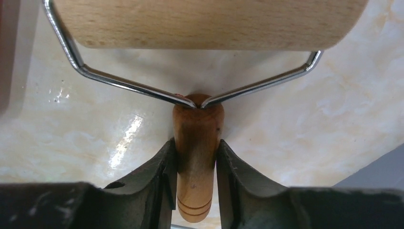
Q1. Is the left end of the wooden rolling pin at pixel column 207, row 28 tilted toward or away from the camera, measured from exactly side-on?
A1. Toward the camera.

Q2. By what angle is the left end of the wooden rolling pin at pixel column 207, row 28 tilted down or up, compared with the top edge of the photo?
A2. 0 degrees.

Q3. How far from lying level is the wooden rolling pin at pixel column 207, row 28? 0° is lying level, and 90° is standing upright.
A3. 1 degree.

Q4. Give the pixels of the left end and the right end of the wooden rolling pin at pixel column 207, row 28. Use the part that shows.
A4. column 60, row 28 and column 358, row 30

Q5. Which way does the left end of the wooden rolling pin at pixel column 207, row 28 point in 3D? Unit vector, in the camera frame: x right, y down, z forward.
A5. x=-1.00, y=0.02, z=-0.07

